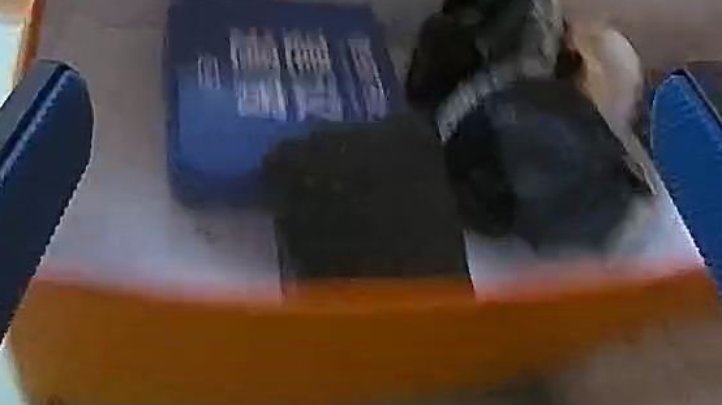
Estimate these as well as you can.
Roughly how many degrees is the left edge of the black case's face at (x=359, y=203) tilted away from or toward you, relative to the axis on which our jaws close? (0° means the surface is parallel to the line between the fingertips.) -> toward by 8 degrees
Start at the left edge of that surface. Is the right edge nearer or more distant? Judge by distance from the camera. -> more distant
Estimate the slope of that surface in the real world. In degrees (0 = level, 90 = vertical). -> 10 degrees
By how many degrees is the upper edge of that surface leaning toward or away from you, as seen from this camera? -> away by 25 degrees
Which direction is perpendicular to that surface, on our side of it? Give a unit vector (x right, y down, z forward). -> [0.15, -0.42, -0.89]
